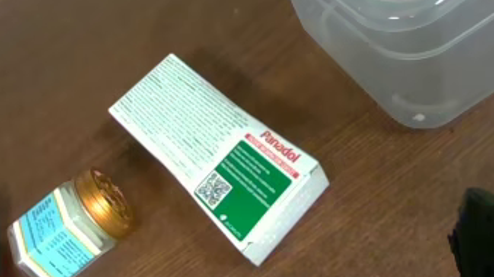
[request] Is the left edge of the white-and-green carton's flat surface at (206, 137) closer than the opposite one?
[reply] No.
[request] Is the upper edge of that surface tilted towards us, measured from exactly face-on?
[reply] No.
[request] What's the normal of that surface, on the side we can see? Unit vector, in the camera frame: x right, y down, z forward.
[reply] (-0.33, -0.47, -0.82)
